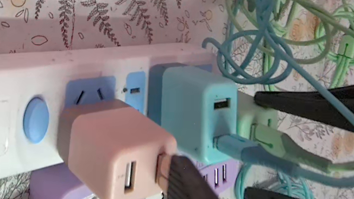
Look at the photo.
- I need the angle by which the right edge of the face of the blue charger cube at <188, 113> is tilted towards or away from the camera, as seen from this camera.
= towards by 44 deg
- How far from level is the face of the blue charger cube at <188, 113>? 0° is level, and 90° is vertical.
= 87 deg
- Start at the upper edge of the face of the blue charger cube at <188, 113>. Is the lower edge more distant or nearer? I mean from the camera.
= more distant
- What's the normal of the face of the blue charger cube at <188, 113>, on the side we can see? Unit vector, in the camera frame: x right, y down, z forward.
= x=-0.71, y=0.16, z=-0.69
